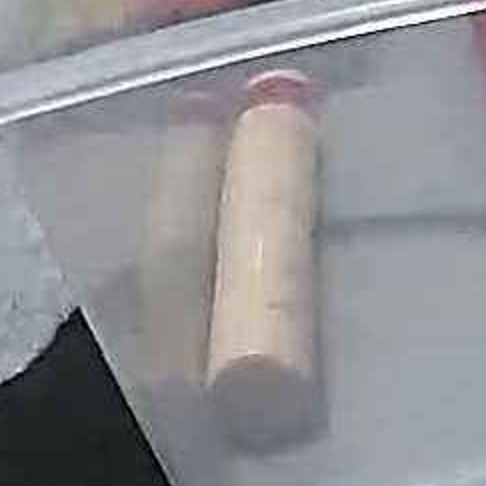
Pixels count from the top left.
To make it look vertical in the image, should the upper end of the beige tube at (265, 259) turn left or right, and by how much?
turn it left by 3°

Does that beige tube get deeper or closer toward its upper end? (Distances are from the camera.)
closer

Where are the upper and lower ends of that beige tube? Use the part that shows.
(279, 72) and (259, 447)

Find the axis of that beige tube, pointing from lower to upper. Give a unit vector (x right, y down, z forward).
x=0.02, y=-0.78, z=-0.62

